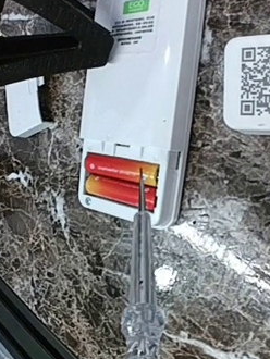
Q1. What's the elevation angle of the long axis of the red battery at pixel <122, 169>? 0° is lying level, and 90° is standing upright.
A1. 1°

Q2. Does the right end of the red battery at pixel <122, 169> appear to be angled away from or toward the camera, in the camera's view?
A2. Toward

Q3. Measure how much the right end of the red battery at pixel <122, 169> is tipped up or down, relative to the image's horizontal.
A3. Down by 9°

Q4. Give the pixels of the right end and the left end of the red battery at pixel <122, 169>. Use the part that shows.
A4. <159, 175> and <85, 163>

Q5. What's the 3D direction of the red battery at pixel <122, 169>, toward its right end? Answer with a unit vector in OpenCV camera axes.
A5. x=0.79, y=0.15, z=-0.60

